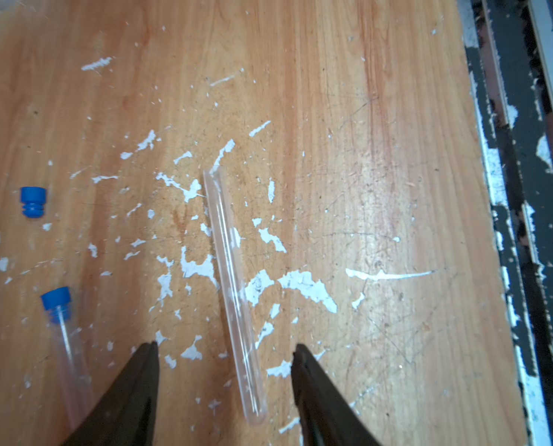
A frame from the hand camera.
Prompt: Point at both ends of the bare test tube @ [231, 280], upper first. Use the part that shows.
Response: [211, 167] and [257, 421]

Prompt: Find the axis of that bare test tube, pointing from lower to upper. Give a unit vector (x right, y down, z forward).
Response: x=-0.23, y=-0.96, z=0.17

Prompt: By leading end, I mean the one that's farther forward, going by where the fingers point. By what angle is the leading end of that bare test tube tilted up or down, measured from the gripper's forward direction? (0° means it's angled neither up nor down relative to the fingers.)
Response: 49 deg up

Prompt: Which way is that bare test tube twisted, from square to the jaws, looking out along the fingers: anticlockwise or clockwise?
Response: anticlockwise

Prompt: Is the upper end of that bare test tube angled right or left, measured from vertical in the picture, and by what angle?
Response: 10 deg left

